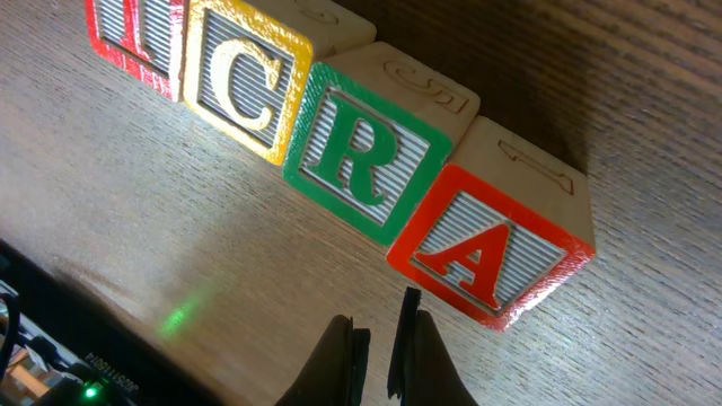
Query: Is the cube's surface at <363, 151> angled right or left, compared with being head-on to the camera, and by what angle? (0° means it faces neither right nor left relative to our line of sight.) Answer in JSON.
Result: {"direction": "left", "degrees": 26}
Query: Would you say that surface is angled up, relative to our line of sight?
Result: No
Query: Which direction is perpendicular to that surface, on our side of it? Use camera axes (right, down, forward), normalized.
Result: x=-0.41, y=0.45, z=-0.79
